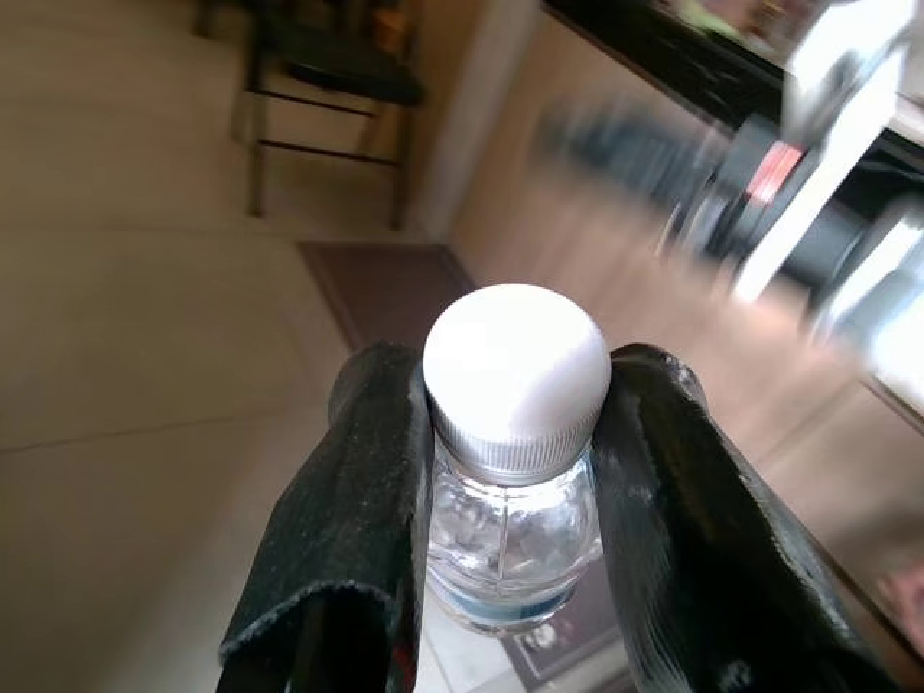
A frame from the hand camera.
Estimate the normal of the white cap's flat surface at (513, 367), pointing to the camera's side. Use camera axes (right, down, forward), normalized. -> (-0.03, -0.52, -0.85)
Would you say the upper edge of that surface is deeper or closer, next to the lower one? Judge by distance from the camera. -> deeper
